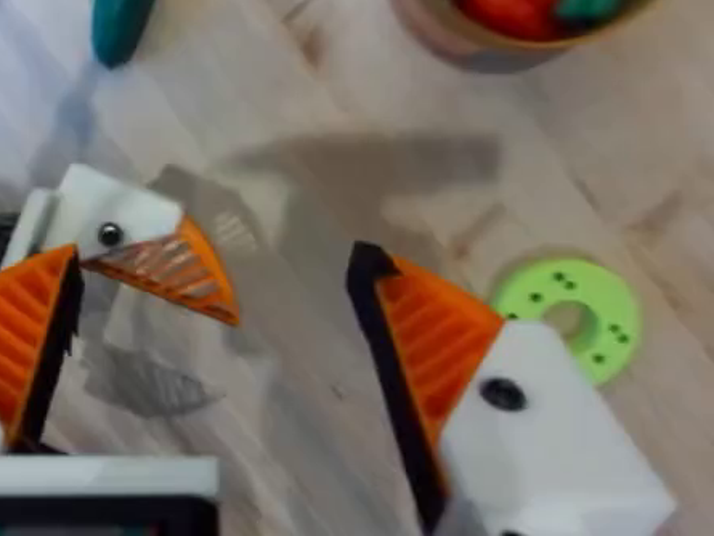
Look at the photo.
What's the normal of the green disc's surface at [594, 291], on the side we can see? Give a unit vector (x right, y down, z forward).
[0.09, 0.18, -0.98]
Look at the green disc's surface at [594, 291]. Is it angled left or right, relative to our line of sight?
right
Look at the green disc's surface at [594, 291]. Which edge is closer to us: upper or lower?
the upper edge
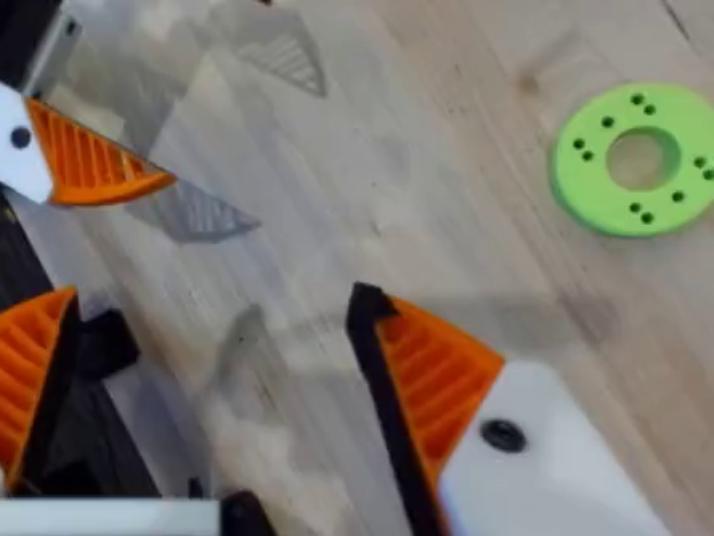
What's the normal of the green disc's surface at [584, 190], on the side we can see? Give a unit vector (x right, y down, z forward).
[-0.06, 0.01, -1.00]
